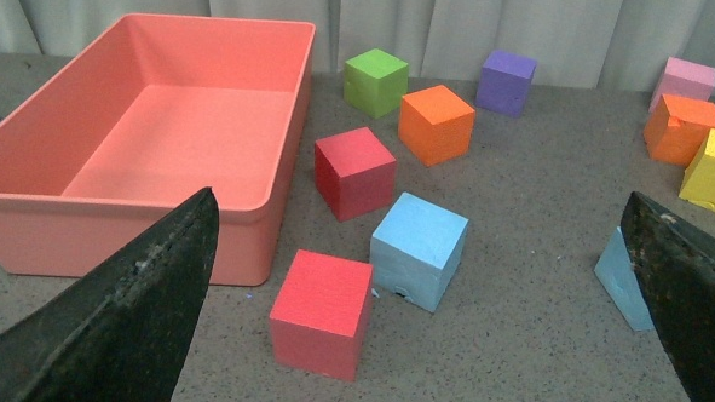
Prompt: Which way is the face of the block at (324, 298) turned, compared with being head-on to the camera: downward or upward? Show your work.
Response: Normal (right, down, forward): [0.03, -0.71, -0.70]
Result: upward

